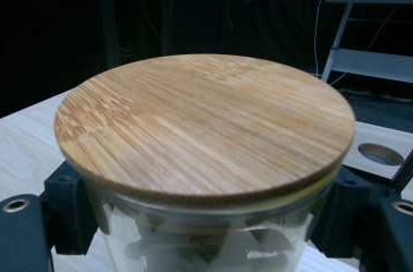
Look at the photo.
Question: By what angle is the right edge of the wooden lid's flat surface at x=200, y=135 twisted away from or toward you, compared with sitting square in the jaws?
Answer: toward by 3°

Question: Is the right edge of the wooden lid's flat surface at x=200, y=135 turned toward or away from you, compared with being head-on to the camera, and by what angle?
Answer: away by 2°

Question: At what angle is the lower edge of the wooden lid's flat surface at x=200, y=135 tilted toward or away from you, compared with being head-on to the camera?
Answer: toward by 53°

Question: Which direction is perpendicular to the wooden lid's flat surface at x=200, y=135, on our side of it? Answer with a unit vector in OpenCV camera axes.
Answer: x=0.03, y=-0.80, z=-0.60

